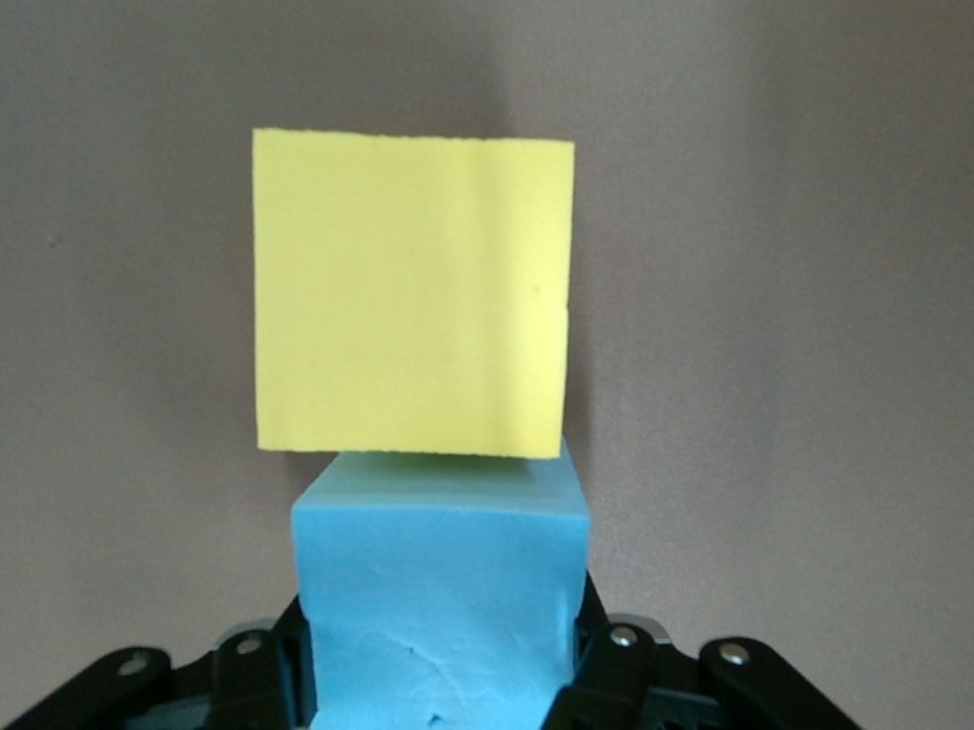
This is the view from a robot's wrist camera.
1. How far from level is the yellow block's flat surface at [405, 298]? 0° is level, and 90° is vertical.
2°
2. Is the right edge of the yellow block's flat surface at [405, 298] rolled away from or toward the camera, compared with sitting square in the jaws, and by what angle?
away from the camera by 3°
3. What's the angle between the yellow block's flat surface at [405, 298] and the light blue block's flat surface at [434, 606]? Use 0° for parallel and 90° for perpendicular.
3°
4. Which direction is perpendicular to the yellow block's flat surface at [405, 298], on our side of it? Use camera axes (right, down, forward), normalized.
(0.05, 0.10, -0.99)
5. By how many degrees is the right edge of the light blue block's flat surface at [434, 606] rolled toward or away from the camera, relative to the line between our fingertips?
0°
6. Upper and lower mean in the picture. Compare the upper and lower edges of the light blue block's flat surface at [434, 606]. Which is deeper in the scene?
the lower edge
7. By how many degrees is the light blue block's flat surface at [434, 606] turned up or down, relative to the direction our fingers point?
down by 1°
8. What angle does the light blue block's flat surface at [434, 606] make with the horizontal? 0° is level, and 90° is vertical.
2°
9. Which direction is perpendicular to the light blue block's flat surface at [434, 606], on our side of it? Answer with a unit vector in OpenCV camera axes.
(0.00, 0.13, -0.99)
